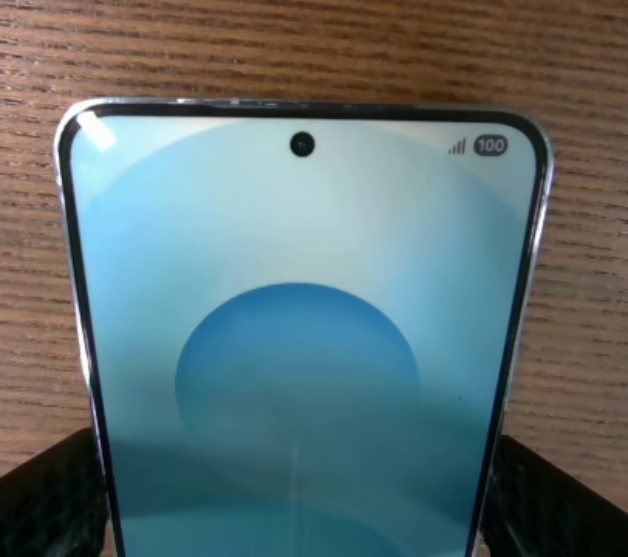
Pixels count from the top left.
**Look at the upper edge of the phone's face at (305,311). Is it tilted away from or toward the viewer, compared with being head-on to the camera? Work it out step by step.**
Normal (right, down, forward): x=0.05, y=0.35, z=-0.94
Result: toward

